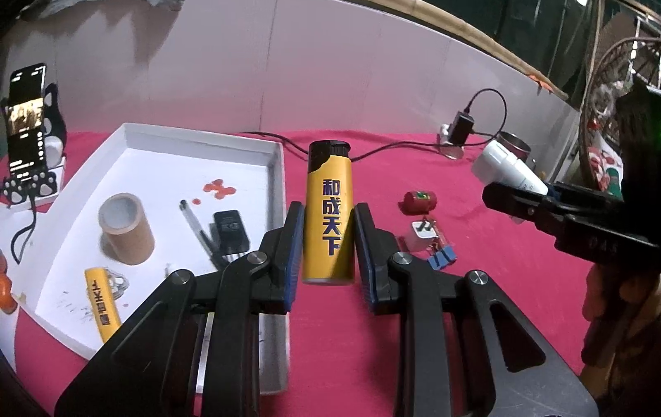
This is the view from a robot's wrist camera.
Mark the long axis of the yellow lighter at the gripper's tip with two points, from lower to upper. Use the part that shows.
column 327, row 284 and column 329, row 140

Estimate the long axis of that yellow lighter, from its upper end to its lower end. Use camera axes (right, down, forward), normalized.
(0.00, 0.89, -0.45)

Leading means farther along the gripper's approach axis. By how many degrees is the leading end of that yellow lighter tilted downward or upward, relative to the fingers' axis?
Up by 35°.

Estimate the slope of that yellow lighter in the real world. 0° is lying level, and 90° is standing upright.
19°.

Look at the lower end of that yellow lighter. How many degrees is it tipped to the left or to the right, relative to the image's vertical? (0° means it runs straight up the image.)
0°.

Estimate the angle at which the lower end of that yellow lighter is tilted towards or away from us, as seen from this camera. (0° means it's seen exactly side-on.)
Towards by 28°.

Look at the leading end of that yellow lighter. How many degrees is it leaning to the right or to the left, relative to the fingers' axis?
Right by 1°.

